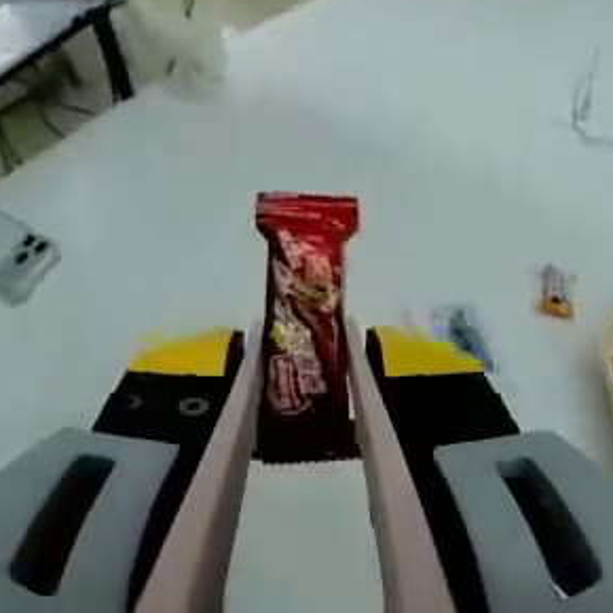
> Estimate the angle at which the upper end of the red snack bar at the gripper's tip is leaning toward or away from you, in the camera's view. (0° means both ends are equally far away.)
Away from me by 19°.
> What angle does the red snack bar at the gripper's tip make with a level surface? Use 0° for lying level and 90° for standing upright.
10°.
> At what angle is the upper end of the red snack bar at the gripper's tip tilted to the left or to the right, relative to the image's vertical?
To the right by 1°.
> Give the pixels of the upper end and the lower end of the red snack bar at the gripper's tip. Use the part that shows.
(306, 195) and (303, 463)
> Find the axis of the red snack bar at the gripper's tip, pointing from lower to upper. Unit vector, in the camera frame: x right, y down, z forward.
(0.01, -0.94, 0.35)
